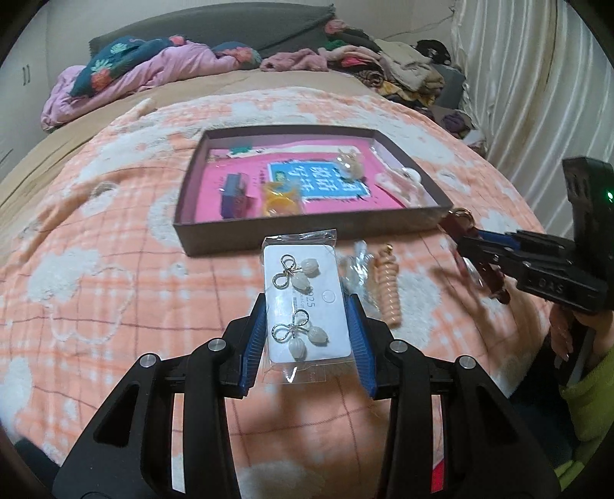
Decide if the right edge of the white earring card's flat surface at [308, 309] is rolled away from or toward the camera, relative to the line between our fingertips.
away
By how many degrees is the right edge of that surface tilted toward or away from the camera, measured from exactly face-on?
11 degrees away
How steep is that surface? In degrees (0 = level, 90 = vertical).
11 degrees
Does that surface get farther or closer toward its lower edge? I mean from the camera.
closer
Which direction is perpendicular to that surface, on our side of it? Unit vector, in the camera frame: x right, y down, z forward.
[0.18, -0.50, -0.85]
